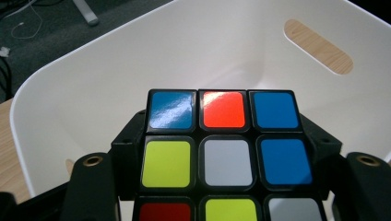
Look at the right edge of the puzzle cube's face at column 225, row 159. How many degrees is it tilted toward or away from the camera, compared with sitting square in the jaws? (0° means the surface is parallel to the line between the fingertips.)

toward by 1°

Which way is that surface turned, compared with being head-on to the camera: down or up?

up

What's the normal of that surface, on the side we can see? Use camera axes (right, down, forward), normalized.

[-0.01, -0.48, -0.88]

